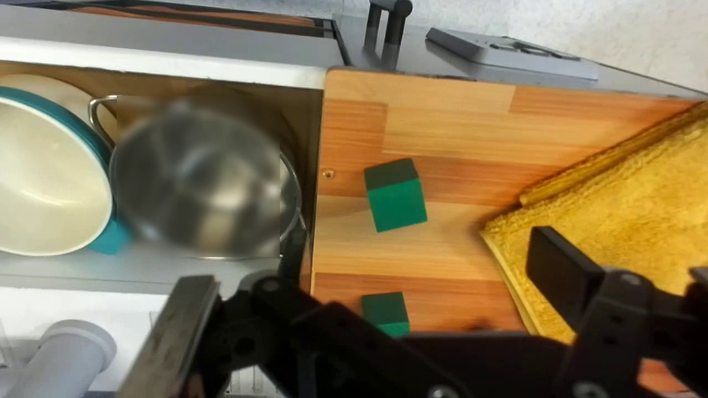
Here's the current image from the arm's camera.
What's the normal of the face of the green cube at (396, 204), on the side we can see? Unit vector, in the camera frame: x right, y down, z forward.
[-0.05, 0.39, -0.92]
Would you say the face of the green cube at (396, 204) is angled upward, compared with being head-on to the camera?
No.
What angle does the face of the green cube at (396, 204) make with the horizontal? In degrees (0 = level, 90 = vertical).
6°.
